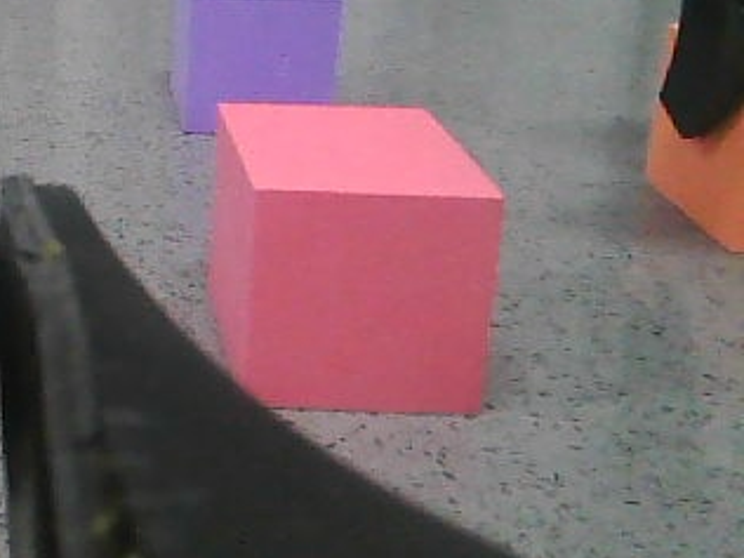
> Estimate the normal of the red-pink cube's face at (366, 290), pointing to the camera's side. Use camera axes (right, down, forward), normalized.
(0.21, 0.48, -0.85)
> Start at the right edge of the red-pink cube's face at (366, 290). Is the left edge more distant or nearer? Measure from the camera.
Nearer.
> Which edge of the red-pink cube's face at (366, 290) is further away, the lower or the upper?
Lower.
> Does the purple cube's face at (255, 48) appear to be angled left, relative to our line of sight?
No.
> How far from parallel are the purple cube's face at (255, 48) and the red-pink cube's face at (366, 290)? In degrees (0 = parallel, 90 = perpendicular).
3 deg.
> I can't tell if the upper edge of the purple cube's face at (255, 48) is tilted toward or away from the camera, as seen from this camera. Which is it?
Toward.
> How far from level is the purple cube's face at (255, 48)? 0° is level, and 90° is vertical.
88 deg.
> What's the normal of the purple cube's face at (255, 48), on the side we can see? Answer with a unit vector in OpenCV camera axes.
(0.24, 0.50, -0.83)
